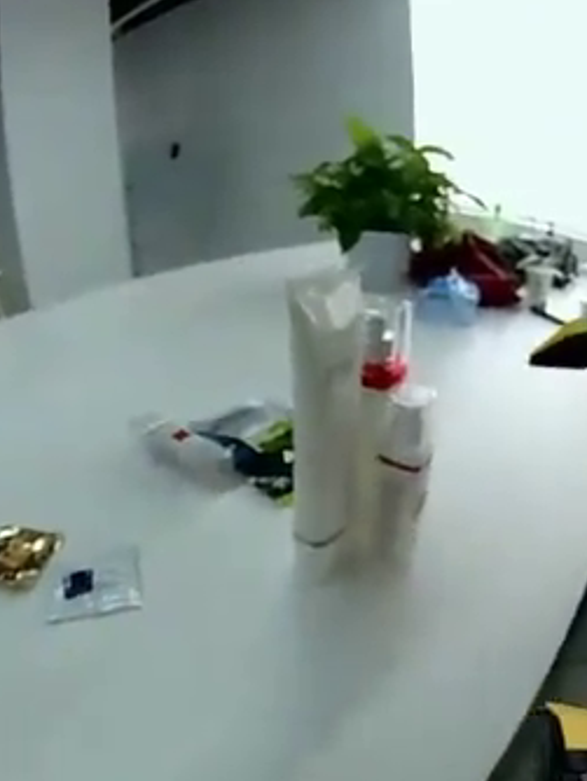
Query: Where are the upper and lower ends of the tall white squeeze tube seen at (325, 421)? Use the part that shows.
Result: (327, 269) and (316, 574)
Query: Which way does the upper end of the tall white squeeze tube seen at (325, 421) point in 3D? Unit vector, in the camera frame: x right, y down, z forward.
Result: (0.00, -0.92, -0.38)
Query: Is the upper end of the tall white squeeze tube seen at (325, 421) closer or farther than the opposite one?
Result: Closer.
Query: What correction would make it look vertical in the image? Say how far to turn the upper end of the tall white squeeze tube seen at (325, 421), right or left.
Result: Turn it 2 deg left.
